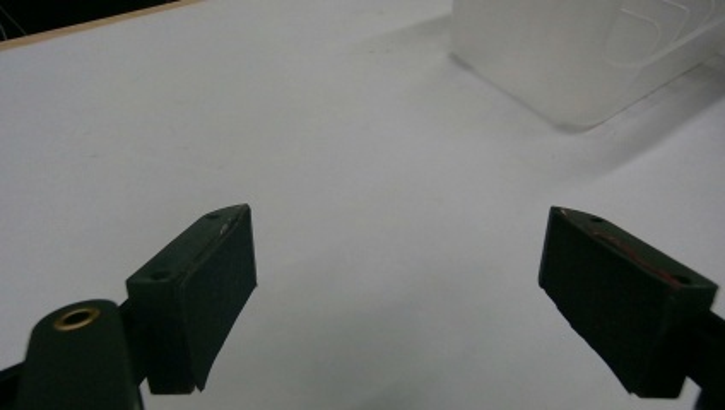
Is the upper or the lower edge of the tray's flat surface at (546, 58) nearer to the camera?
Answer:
upper
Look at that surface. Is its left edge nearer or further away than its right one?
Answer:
further away
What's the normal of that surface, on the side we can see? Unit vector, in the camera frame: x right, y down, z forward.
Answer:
x=-0.82, y=0.52, z=-0.25
